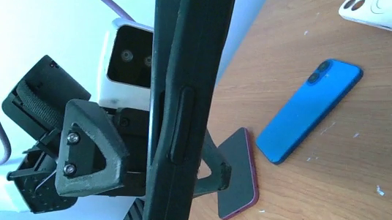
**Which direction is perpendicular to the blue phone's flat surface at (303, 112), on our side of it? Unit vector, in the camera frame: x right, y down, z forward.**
[-0.78, -0.51, -0.35]

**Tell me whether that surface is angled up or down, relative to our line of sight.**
Up.

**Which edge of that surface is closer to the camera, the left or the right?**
Right.

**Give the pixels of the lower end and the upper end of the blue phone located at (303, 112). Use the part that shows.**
(264, 156) and (349, 61)

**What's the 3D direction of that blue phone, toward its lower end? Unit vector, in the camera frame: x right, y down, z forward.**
[-0.59, 0.79, 0.17]

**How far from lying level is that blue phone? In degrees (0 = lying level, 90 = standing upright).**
0 degrees.

